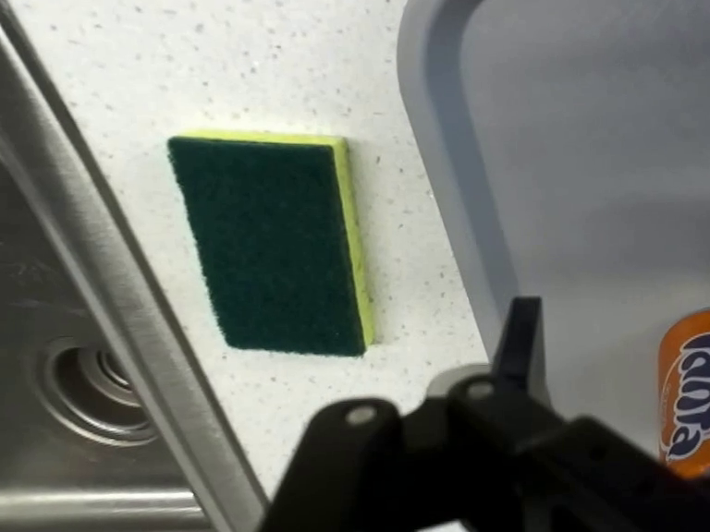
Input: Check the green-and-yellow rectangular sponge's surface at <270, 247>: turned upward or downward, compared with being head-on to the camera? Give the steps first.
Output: Normal (right, down, forward): x=-0.35, y=0.48, z=-0.80
Result: Down.
